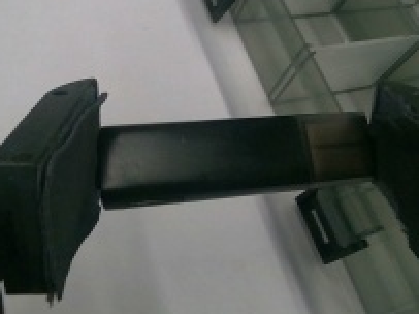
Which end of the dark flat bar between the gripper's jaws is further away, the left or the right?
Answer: Right.
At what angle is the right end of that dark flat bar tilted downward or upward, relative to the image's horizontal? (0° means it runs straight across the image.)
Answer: Up by 5°.
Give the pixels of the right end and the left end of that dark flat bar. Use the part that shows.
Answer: <371, 147> and <99, 169>
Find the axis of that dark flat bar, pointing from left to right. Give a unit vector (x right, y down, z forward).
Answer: (0.99, -0.08, 0.10)
